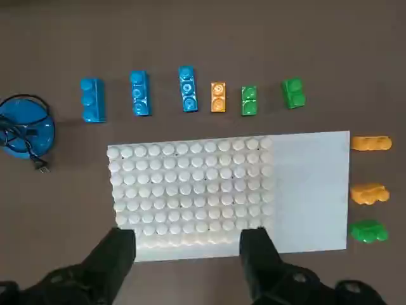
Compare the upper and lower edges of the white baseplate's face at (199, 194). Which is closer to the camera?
upper
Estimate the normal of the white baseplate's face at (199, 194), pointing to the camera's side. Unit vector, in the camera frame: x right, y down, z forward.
x=-0.01, y=0.15, z=-0.99
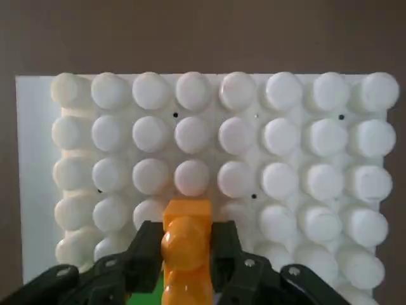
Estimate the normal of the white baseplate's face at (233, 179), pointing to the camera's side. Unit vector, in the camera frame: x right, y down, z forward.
x=-0.10, y=0.07, z=-0.99
